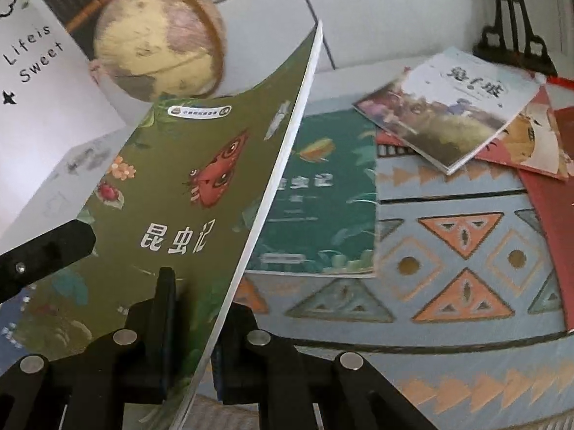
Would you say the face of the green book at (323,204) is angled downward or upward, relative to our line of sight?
up
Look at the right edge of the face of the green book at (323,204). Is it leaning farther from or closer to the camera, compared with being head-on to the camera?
closer
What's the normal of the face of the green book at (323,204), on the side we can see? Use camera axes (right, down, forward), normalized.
[-0.29, -0.60, -0.75]
